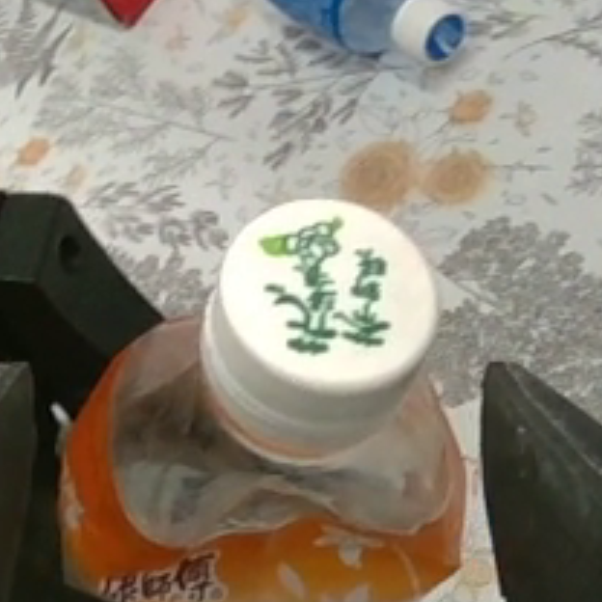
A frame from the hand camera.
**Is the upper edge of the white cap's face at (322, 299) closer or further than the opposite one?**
further

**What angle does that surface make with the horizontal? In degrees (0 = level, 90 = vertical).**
32 degrees

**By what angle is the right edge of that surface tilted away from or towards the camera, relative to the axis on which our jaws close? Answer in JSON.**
{"direction": "away", "degrees": 5}

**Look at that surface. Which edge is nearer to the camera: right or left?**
left

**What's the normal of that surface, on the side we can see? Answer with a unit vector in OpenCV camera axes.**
[0.11, -0.46, -0.88]

